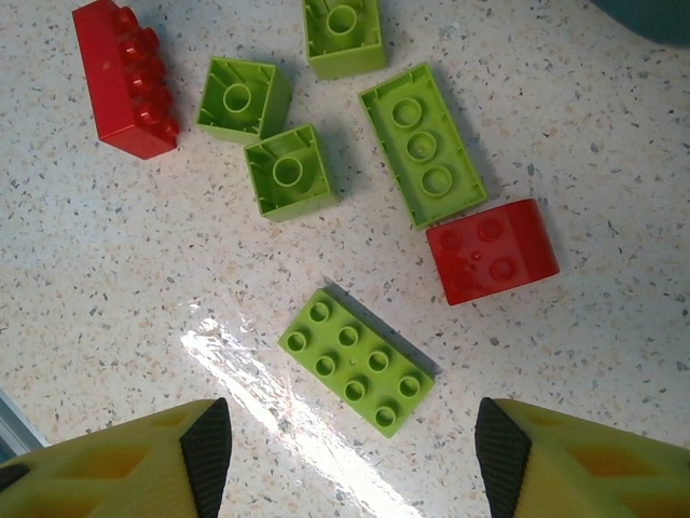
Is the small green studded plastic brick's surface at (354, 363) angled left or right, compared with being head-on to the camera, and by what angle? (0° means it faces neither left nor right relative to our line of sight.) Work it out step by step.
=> Normal (right, down, forward): (-0.16, -0.10, -0.98)
Result: 8° left
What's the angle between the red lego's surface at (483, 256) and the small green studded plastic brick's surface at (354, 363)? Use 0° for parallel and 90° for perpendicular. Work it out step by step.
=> Normal (right, down, forward): (-0.20, -0.10, -0.98)
Other normal: (-0.16, -0.10, -0.98)
Result: 2°
